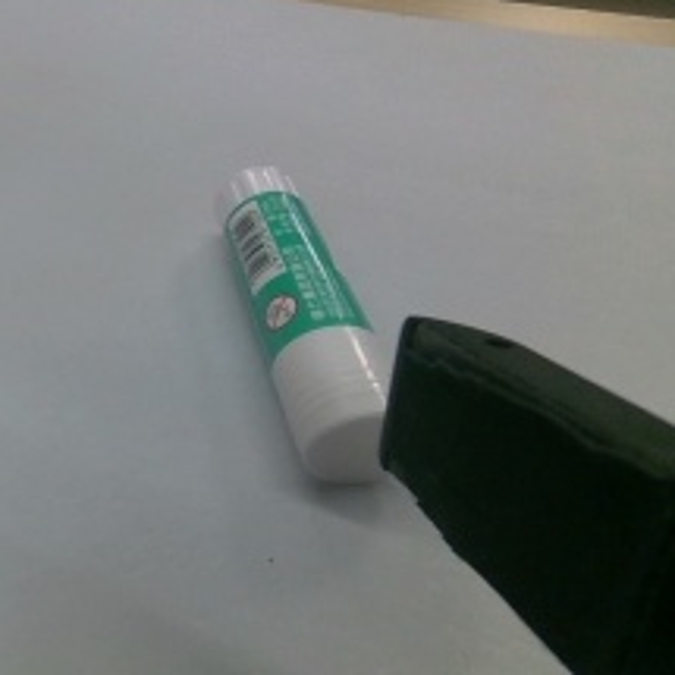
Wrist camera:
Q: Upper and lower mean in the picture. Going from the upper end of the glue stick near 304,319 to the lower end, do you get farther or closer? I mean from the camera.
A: Closer
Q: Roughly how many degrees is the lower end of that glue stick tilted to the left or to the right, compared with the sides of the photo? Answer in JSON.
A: {"direction": "right", "degrees": 23}
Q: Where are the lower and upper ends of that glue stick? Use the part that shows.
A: 372,479 and 240,172
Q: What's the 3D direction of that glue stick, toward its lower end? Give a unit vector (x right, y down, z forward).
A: (0.30, 0.72, -0.63)
